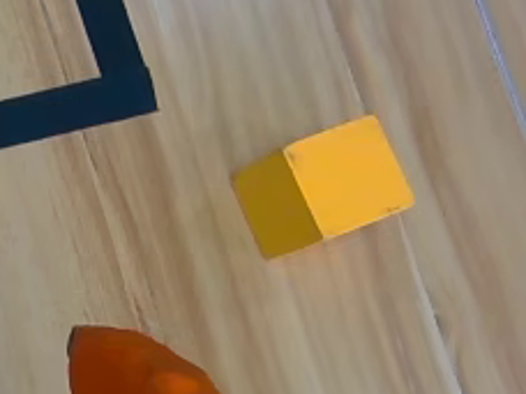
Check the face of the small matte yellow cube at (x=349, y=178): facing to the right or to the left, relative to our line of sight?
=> To the right
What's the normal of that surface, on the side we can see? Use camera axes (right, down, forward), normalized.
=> (0.47, -0.20, -0.86)
